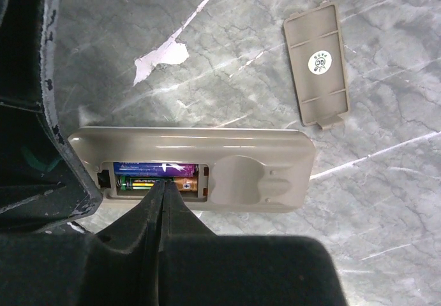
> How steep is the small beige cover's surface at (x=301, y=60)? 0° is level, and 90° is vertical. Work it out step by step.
Normal (right, down, forward): (0.07, 0.40, -0.91)
Up: (0.07, 0.43, -0.90)
Result: 2°
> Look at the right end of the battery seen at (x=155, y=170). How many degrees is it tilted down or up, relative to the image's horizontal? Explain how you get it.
Ends: right (x=196, y=170); left (x=113, y=169)
Result: 0°
